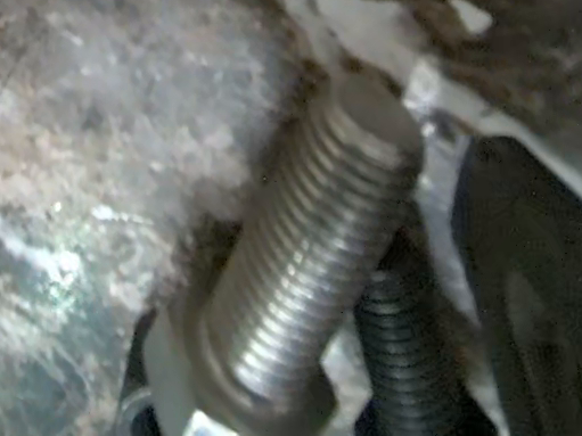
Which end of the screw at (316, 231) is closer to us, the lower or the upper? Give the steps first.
Ends: upper (392, 90); lower (230, 388)
Axis, lower to upper (right, down, forward): (0.43, -0.64, -0.64)
Result: The upper end.
